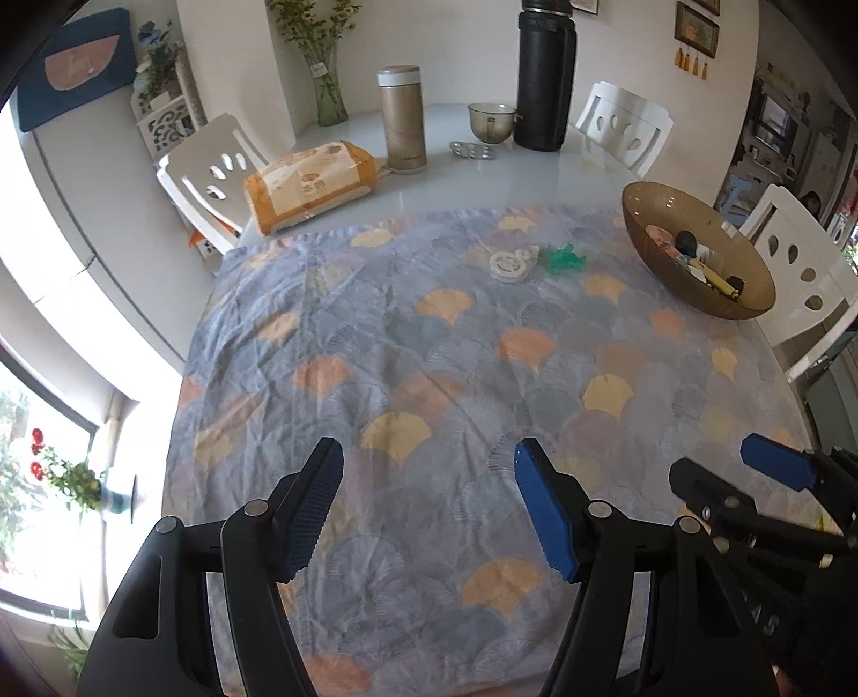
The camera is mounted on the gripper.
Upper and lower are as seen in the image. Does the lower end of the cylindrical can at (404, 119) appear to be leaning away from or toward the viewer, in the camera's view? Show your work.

Ends: lower (408, 173); upper (400, 65)
Axis, upper to lower (right, down, forward): (0.03, 0.57, 0.82)
Result: Away from the viewer

